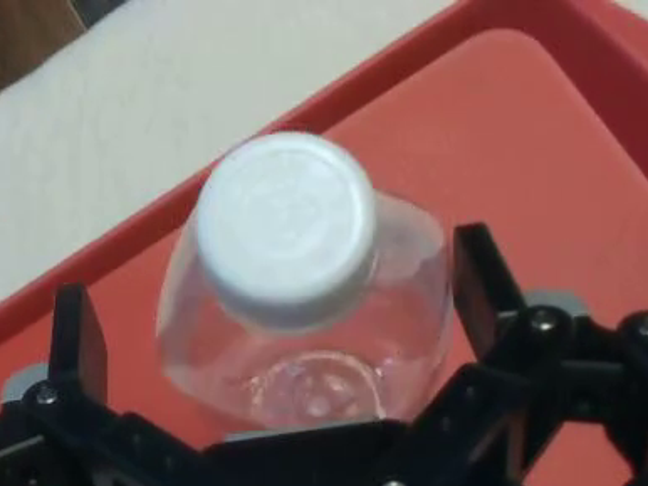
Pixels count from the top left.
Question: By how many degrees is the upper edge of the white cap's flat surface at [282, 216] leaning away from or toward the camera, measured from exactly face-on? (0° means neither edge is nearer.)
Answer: 20 degrees away

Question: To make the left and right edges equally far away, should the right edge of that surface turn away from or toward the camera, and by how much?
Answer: Turn it 3 degrees away from the camera

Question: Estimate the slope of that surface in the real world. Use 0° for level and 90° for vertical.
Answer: 1 degree

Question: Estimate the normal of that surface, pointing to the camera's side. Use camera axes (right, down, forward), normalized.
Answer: (-0.02, -0.31, -0.95)

